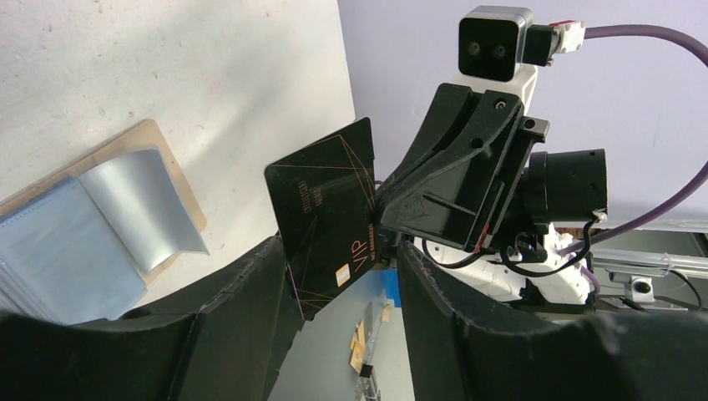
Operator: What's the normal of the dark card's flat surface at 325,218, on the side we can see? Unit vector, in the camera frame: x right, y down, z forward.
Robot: [0.67, 0.32, -0.67]
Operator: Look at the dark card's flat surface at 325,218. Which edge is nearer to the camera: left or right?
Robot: Left
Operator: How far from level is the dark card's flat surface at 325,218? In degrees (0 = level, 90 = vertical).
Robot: 30 degrees
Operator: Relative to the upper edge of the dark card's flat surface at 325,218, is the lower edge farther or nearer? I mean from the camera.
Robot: Farther
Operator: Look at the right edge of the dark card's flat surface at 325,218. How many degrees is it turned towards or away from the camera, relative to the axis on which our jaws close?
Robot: 42 degrees away
